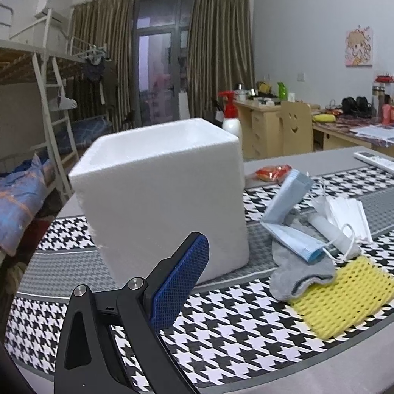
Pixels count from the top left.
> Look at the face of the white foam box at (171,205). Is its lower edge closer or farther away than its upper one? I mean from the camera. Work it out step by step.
Normal (right, down, forward): x=0.24, y=0.40, z=-0.89
Result: farther away
